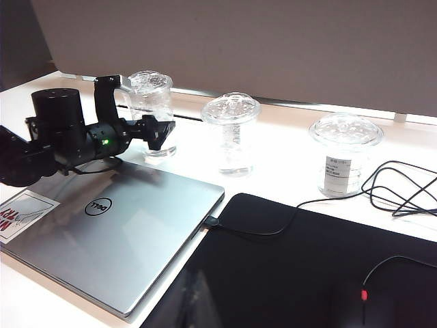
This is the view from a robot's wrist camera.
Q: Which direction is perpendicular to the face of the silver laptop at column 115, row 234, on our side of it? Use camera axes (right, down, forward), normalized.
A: x=-0.10, y=-0.82, z=-0.57
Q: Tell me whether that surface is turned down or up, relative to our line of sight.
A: up
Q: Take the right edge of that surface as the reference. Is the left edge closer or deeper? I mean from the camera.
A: deeper
